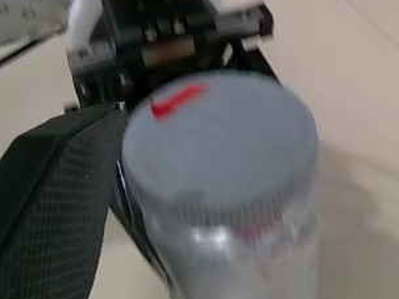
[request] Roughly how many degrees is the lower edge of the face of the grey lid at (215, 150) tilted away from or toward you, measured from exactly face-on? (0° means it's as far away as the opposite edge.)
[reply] Toward me by 41°.
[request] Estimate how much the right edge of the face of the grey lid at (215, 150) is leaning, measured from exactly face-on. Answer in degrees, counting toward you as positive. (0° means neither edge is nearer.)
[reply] 5
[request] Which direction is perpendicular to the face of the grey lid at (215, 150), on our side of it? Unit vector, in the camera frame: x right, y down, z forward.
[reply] [-0.09, -0.65, -0.75]
